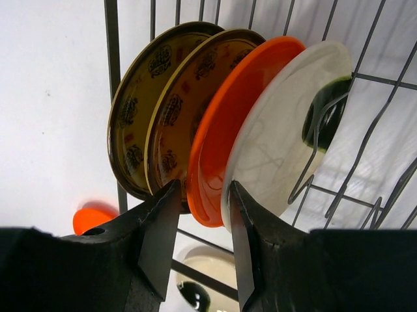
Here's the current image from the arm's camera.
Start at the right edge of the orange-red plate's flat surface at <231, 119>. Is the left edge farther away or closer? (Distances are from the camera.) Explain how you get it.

Normal (right, down, forward): [0.68, 0.42, -0.60]
Result: Closer.

